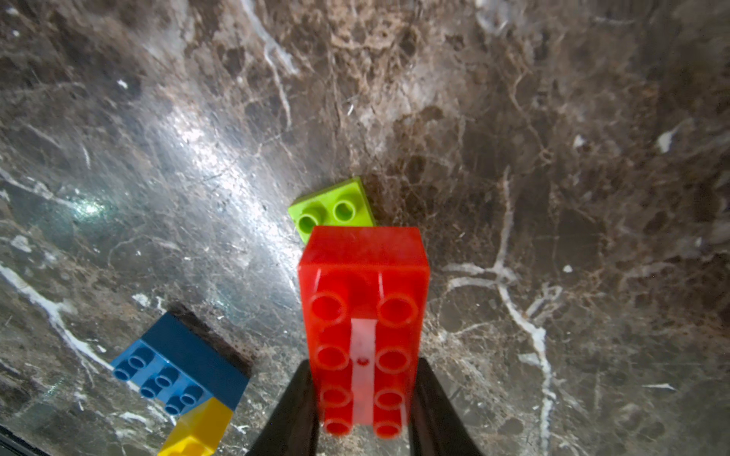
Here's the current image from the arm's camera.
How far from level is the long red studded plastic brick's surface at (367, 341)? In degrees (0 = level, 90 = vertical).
2°

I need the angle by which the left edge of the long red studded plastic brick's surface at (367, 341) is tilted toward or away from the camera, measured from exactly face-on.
2° away

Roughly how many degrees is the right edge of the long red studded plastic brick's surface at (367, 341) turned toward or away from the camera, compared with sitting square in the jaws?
2° toward

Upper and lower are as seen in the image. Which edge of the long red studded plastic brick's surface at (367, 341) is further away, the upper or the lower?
lower

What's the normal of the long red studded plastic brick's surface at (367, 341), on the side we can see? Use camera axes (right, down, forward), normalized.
(-0.03, 0.43, -0.90)

